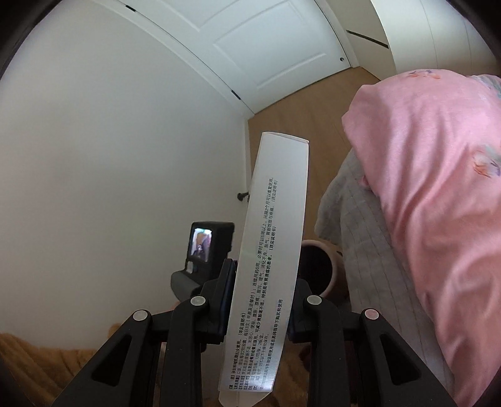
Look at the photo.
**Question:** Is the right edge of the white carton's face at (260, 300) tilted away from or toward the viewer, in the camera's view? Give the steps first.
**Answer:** Normal (right, down, forward): x=0.10, y=-0.33, z=-0.94
Result: Away.

